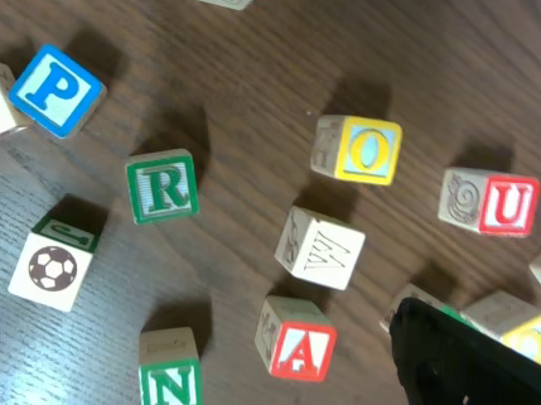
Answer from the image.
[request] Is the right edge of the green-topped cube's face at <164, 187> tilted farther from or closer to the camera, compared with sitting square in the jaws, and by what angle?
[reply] farther from the camera by 7°
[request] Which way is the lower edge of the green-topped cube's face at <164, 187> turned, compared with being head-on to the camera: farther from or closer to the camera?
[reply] farther from the camera
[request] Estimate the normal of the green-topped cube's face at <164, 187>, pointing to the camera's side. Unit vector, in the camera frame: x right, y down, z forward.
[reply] (0.30, 0.23, -0.93)
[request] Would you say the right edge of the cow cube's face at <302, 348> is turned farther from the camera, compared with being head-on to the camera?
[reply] yes
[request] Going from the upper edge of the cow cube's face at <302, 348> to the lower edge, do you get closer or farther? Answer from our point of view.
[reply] farther
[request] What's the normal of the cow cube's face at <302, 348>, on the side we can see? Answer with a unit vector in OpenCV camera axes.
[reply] (0.26, 0.23, -0.94)
